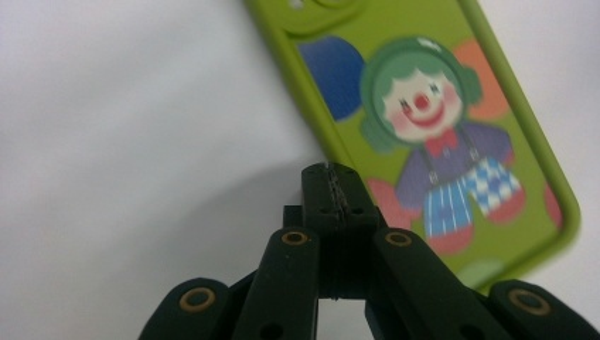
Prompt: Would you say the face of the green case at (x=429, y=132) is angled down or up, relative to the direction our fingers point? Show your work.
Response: Normal (right, down, forward): x=0.12, y=-0.03, z=-0.99
Fingers: x=0.00, y=-0.30, z=0.95
Result: up

